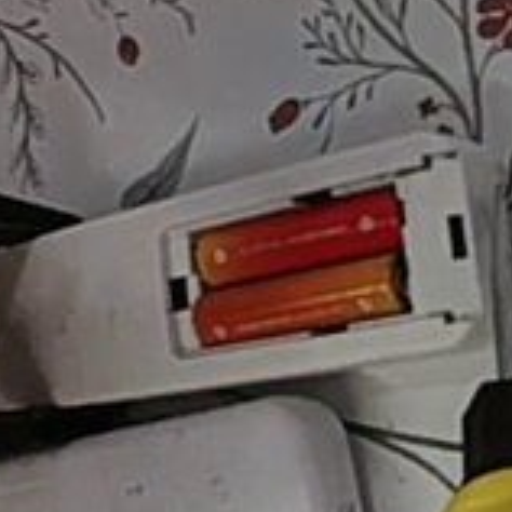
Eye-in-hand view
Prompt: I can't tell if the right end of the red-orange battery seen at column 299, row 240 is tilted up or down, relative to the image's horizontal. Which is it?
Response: Up

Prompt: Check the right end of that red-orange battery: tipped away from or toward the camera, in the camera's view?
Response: Toward

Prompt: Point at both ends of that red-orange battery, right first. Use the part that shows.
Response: column 403, row 219 and column 195, row 262

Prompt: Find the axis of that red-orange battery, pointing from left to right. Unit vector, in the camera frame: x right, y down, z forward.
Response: [0.82, -0.16, -0.55]

